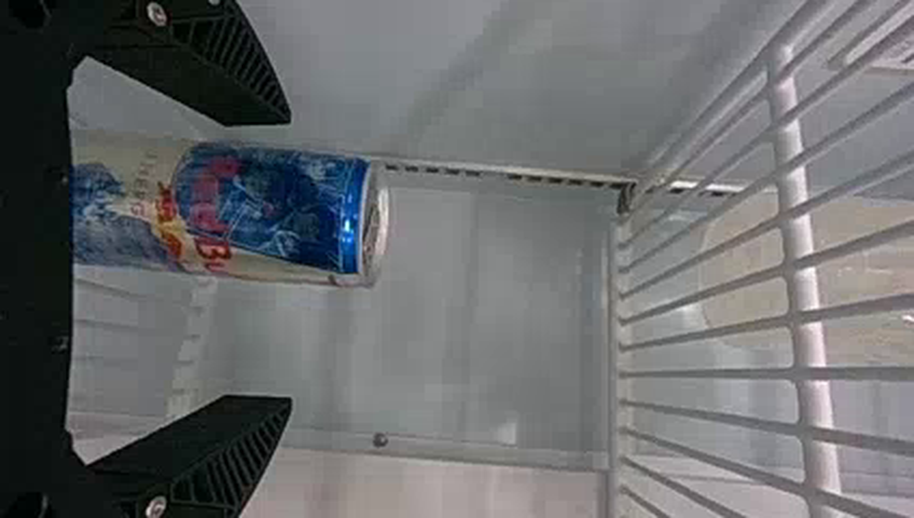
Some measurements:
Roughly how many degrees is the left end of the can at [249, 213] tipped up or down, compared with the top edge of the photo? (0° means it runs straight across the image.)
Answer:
Up by 6 degrees
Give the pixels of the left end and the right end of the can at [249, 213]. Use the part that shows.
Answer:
[71, 194] and [387, 228]
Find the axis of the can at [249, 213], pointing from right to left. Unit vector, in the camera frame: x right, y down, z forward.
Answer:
x=-0.99, y=-0.11, z=0.01
